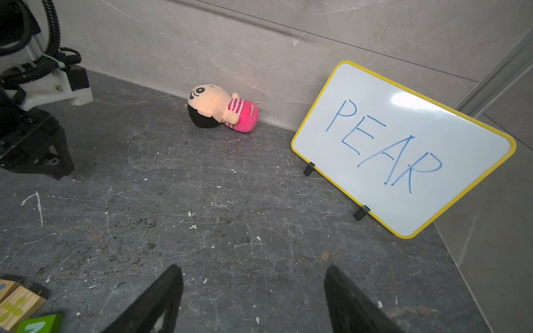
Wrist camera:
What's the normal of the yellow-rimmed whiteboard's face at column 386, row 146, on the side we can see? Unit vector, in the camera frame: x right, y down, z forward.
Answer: x=-0.54, y=0.06, z=-0.84
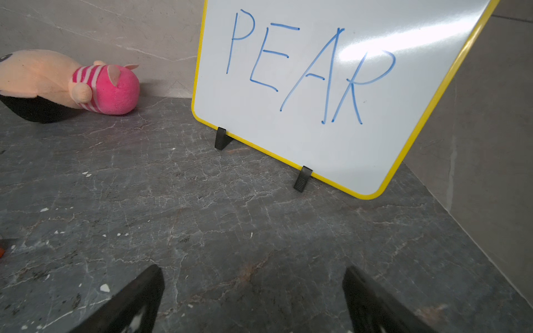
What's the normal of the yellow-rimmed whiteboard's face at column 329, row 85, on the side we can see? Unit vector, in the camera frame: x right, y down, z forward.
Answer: x=-0.42, y=0.21, z=-0.88
